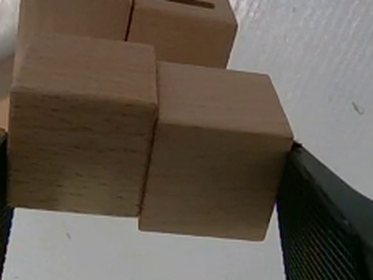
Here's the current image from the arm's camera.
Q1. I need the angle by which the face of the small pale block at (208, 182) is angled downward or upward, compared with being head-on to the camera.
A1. Down by 37 deg.

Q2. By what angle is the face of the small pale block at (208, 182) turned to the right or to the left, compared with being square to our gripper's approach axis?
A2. Right by 2 deg.

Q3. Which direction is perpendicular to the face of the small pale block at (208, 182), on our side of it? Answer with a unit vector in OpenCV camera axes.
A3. [0.05, 0.54, -0.84]

